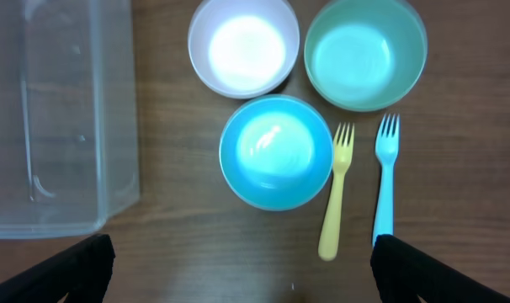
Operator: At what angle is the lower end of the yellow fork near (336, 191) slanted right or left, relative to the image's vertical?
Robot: left by 9 degrees
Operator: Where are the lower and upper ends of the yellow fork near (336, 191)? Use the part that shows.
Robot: (326, 260) and (347, 123)
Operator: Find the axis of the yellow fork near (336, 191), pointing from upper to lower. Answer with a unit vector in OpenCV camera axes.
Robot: [-0.14, 0.99, 0.01]
